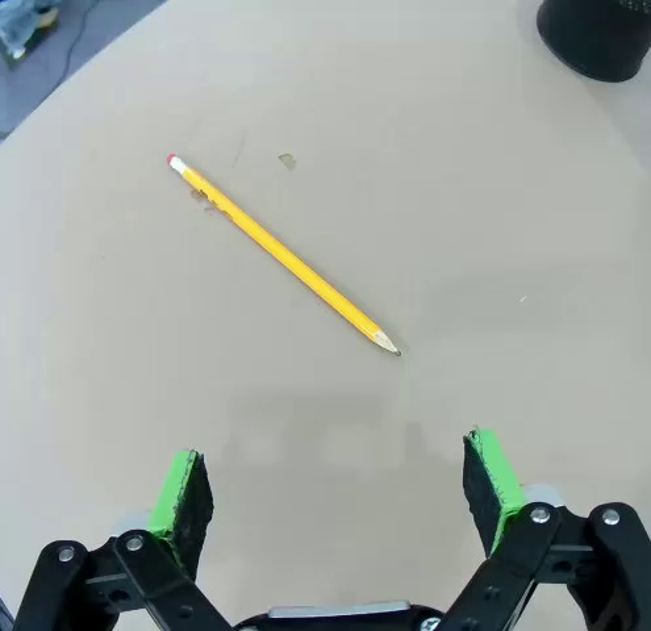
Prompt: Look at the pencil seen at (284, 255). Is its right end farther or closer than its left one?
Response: closer

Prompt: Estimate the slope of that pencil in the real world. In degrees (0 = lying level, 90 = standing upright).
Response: 1 degree

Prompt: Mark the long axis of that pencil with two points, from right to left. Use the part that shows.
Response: (398, 356) and (168, 157)

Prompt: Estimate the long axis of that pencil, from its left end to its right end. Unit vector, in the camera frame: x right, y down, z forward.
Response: (0.73, 0.65, -0.19)

